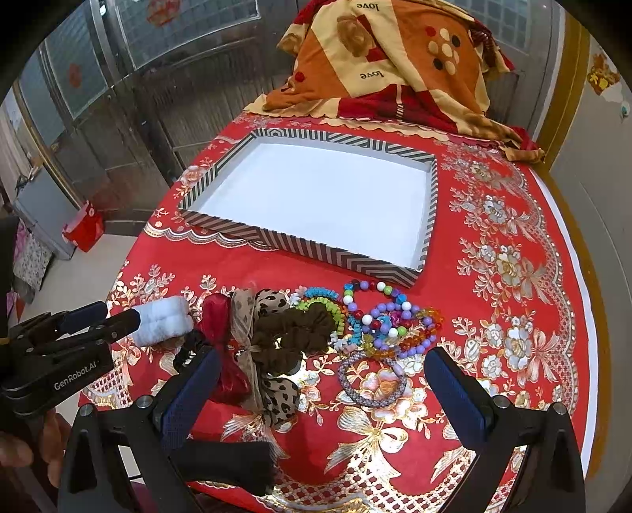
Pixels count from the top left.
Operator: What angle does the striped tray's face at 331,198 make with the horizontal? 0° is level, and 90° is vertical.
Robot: 0 degrees.
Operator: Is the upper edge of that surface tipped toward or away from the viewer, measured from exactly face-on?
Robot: Away.
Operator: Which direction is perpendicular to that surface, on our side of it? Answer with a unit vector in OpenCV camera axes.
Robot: (-0.09, -0.55, -0.83)
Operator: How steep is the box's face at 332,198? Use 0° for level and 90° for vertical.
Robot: 1 degree.
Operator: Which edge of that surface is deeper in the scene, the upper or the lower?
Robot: Upper.
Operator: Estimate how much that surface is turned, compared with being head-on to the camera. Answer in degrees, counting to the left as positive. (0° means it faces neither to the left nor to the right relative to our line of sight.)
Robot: 3
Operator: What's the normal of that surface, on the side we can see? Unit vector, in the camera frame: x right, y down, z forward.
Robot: (-0.09, -0.55, -0.83)
